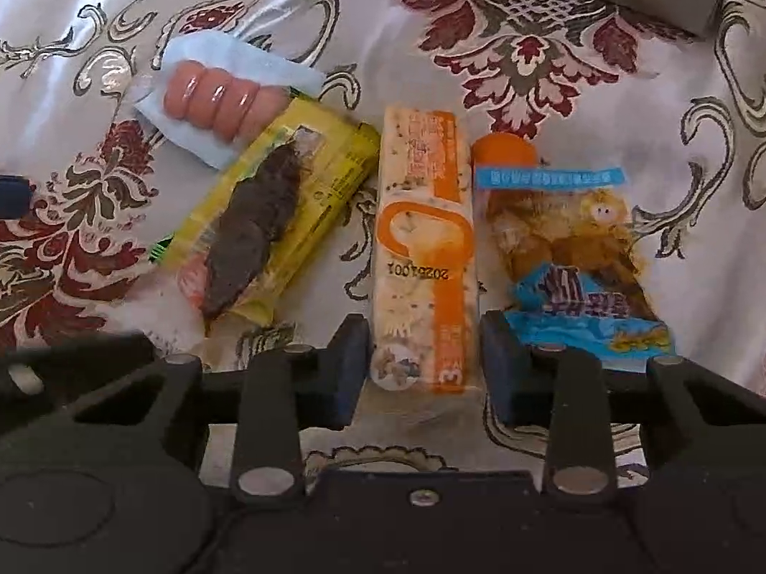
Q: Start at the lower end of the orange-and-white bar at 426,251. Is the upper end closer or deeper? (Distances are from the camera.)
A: Deeper.
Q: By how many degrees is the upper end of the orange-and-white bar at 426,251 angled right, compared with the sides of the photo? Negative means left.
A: 2
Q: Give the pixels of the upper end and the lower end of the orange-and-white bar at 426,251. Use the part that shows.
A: 429,108 and 422,393
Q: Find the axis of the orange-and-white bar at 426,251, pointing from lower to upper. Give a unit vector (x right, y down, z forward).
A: x=0.07, y=-0.86, z=0.51
